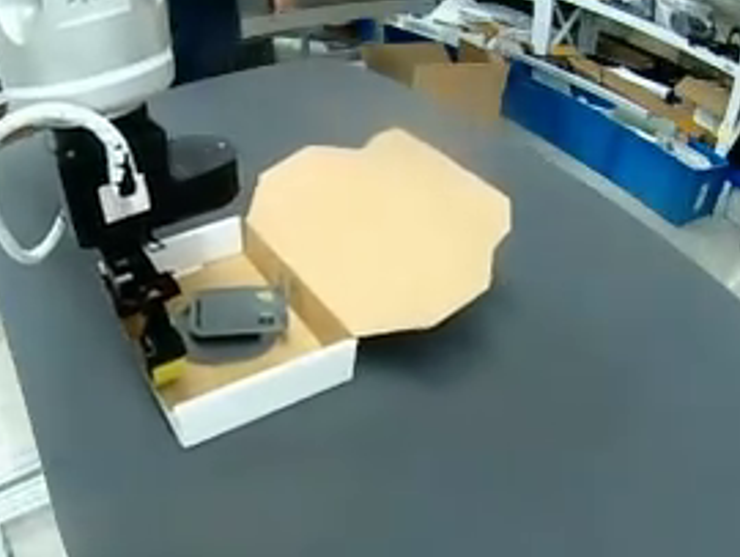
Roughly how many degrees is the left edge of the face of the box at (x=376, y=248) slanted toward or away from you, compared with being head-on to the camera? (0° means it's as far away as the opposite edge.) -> 8° away
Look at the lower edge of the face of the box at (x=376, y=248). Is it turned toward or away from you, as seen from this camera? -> Toward
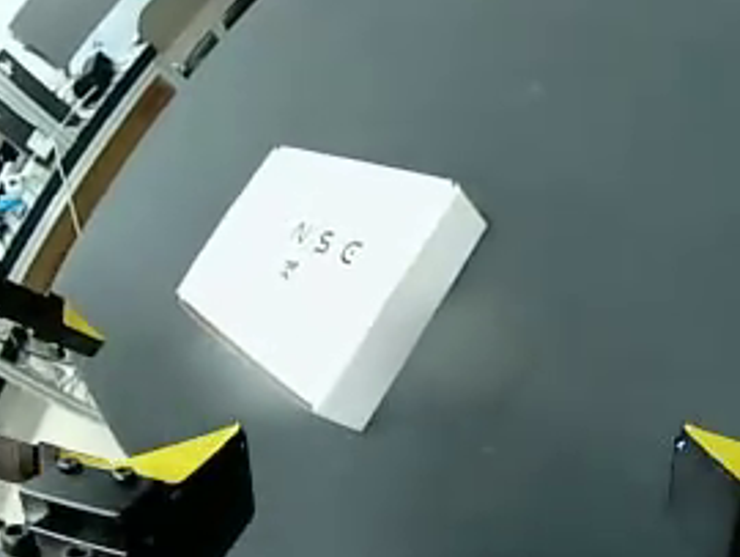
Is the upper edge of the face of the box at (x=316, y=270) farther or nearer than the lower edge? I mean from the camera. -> Farther
